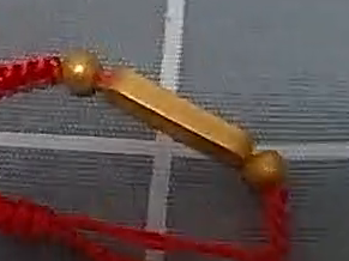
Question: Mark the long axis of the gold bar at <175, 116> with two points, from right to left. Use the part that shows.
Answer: <251, 156> and <100, 75>

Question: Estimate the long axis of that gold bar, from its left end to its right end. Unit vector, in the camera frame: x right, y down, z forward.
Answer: x=0.88, y=0.48, z=-0.08

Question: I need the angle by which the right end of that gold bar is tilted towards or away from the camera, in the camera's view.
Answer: towards by 5 degrees

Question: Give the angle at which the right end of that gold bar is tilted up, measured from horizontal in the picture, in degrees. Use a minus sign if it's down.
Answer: -28

